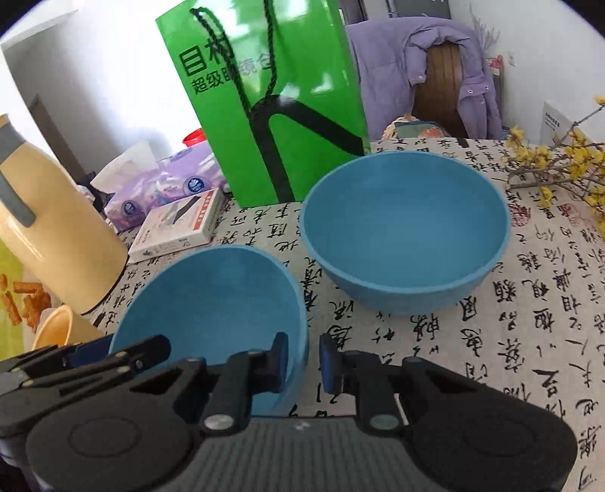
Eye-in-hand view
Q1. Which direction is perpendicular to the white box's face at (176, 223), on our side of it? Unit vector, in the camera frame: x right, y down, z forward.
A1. (-0.25, -0.66, -0.71)

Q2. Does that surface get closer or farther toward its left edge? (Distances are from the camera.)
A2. Farther.

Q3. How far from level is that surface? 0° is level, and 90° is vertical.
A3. 2°.

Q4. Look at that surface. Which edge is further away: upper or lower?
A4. Upper.

